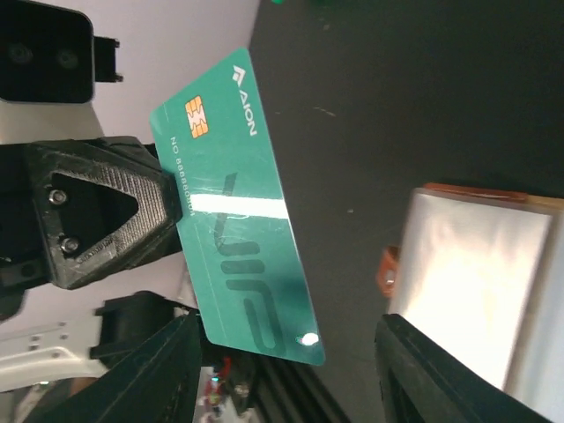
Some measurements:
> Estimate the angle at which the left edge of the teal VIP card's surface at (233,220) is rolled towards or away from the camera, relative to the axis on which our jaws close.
39° away
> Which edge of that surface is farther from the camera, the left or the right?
left
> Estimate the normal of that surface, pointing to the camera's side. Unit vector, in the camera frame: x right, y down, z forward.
x=-0.63, y=0.20, z=-0.75
